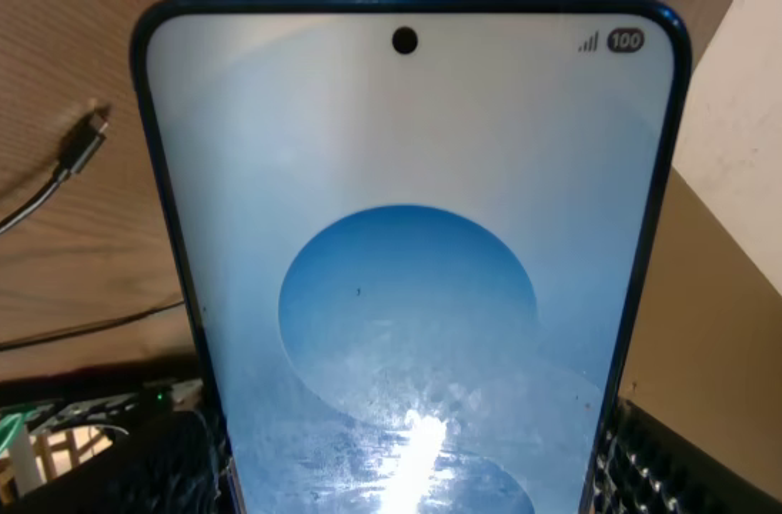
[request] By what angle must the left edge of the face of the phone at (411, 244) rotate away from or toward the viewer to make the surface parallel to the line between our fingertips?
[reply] turn it toward the viewer by 2 degrees
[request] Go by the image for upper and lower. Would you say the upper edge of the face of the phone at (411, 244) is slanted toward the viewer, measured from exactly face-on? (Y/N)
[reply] Y
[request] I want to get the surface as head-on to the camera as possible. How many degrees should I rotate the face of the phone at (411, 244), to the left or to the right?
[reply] turn it right by 3 degrees
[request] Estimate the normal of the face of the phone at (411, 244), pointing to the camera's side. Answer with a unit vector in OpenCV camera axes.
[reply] x=-0.09, y=0.38, z=-0.92
